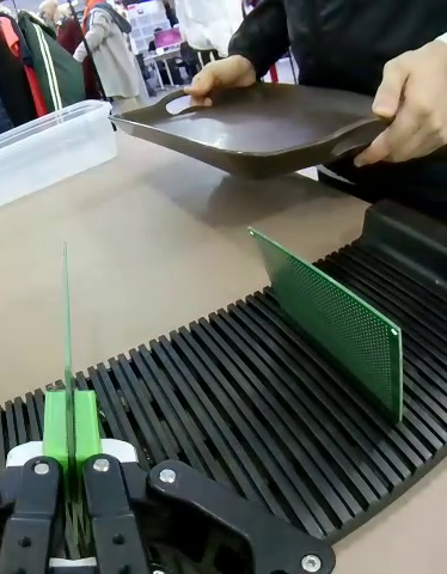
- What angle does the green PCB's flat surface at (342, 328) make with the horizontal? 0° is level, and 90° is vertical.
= 77 degrees
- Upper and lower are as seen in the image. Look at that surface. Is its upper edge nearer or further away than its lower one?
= nearer
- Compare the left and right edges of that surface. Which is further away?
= left
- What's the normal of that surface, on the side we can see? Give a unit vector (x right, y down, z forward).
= x=-0.80, y=0.58, z=-0.18
